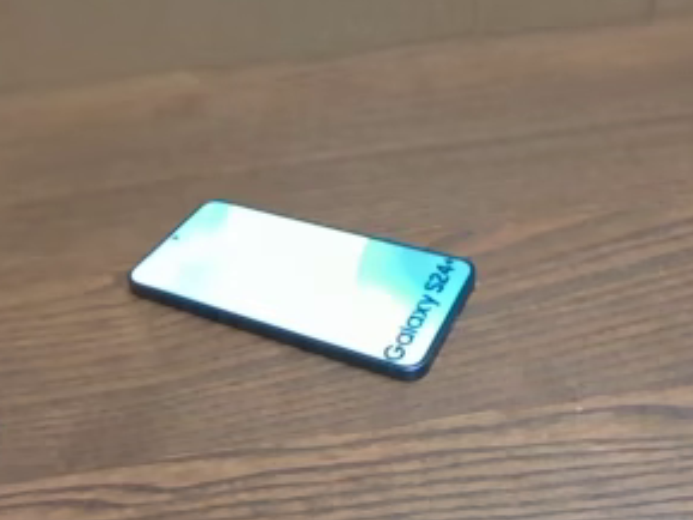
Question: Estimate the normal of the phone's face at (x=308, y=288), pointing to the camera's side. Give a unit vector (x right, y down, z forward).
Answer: (-0.10, -0.76, -0.65)

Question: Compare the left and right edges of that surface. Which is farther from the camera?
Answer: left

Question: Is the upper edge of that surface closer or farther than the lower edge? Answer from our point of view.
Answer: farther

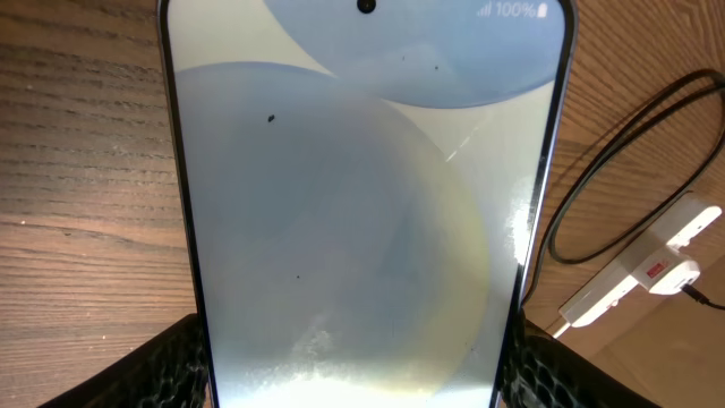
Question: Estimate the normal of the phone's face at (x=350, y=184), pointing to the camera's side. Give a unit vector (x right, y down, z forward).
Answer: (0.05, 0.35, -0.94)

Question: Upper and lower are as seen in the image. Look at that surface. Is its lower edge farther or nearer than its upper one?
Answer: farther

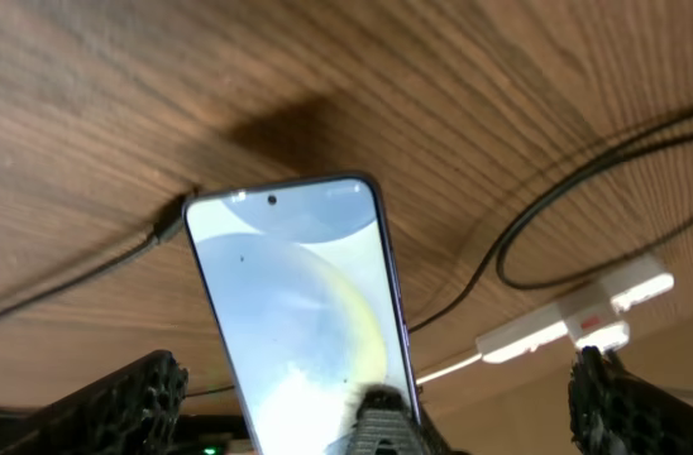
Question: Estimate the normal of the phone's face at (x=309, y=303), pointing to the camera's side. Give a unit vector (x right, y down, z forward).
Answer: (-0.25, 0.32, -0.91)

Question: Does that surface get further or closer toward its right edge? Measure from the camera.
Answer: closer

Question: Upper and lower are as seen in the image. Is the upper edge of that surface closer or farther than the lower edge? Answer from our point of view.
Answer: closer

